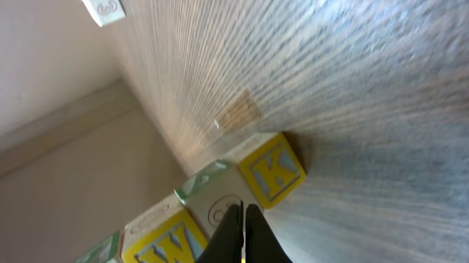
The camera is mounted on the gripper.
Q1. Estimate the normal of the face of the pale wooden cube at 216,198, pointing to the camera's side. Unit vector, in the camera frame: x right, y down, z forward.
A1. [0.32, -0.09, -0.94]

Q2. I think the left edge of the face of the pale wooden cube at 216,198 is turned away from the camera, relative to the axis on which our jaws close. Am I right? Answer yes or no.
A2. no

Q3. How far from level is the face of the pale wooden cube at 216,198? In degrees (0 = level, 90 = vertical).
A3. 90°

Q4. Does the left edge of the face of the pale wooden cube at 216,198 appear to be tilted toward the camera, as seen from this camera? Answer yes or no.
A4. yes

